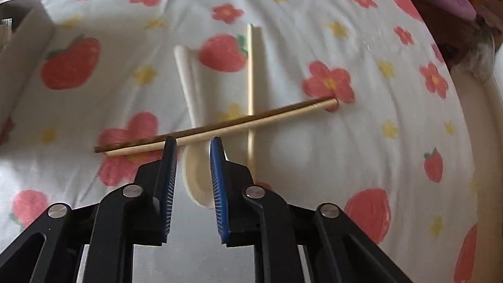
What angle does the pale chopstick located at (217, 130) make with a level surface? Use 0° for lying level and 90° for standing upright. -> 1 degree
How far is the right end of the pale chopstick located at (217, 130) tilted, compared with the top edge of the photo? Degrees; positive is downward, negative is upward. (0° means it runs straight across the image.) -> -13
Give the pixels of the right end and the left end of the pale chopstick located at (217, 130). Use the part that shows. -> (336, 98) and (94, 153)
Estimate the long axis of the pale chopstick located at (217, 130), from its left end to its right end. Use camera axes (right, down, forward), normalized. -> x=0.95, y=-0.24, z=0.23
